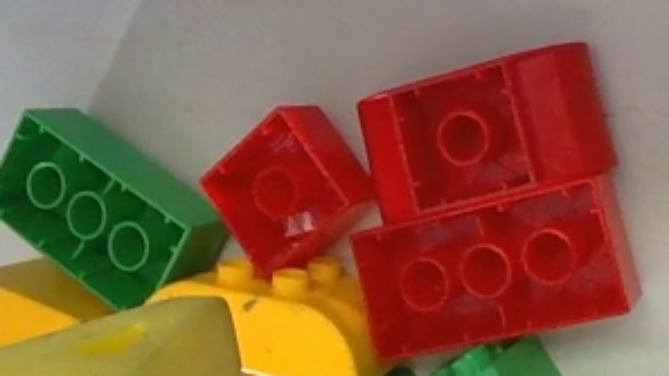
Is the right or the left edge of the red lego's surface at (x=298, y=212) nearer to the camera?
The right edge.
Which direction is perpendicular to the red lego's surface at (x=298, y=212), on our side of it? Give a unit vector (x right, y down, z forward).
(-0.52, 0.08, -0.85)
